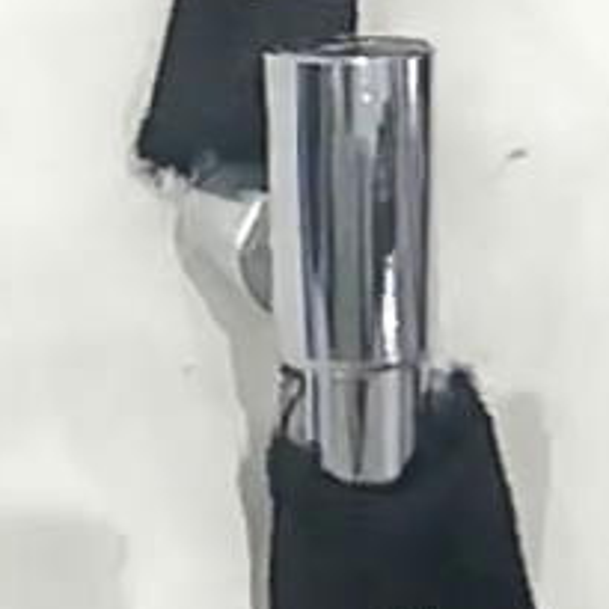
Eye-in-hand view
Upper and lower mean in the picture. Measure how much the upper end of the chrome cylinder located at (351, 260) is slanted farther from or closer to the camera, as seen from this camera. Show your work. Ends: upper (342, 40); lower (359, 483)
Axis, lower to upper (right, down, forward): [-0.04, -0.97, -0.25]
Result: closer by 13°
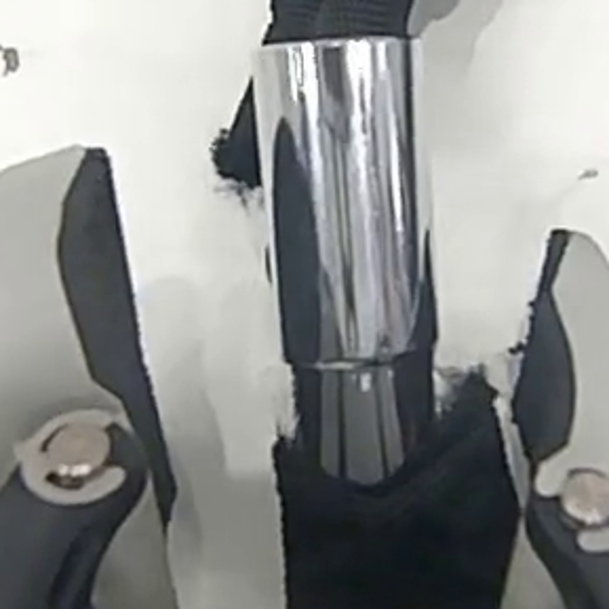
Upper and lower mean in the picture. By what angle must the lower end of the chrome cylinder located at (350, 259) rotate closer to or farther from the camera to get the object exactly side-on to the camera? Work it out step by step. Ends: lower (374, 481); upper (327, 38)
Axis, upper to lower (right, down, forward): [0.11, 0.99, 0.06]
Result: turn it closer to the camera by 2°
